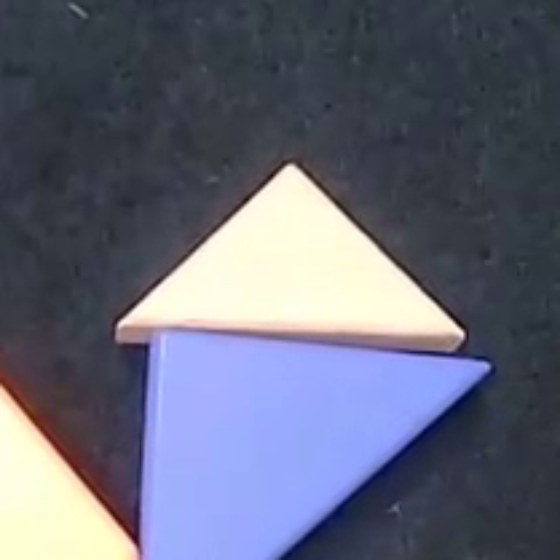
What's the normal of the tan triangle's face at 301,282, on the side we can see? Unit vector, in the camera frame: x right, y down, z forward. x=0.12, y=-0.35, z=-0.93
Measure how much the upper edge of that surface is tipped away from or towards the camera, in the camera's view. Away from the camera by 21 deg.
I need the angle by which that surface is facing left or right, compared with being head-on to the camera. Right by 8 deg.
